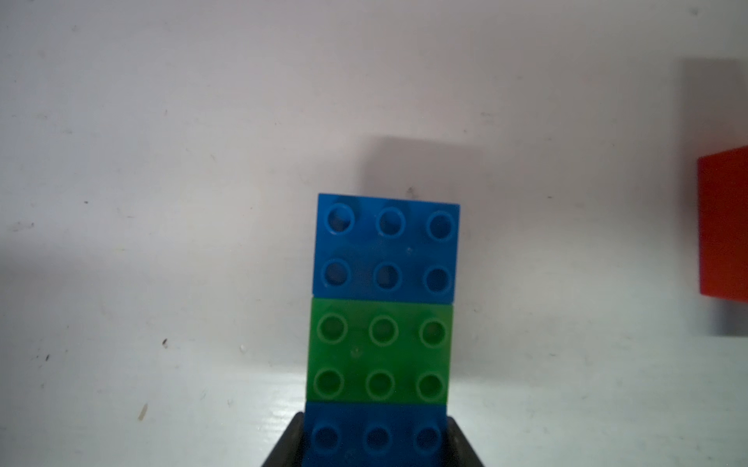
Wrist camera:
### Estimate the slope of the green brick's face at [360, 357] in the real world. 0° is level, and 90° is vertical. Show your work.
Normal (right, down, forward): [0.06, -0.02, -1.00]
Up: [0.00, -0.03, -1.00]
Result: 3 degrees

